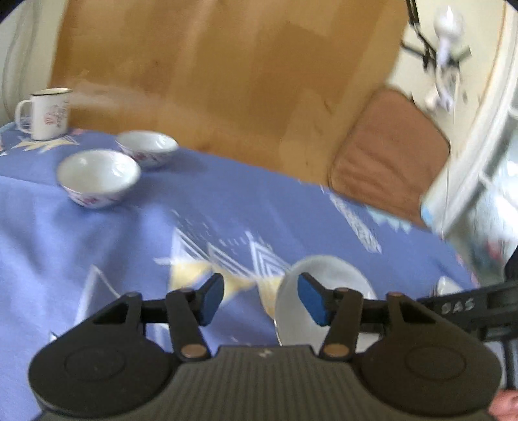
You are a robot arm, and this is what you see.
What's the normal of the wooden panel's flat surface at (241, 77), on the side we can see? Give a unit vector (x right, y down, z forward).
(0.12, 0.56, -0.82)
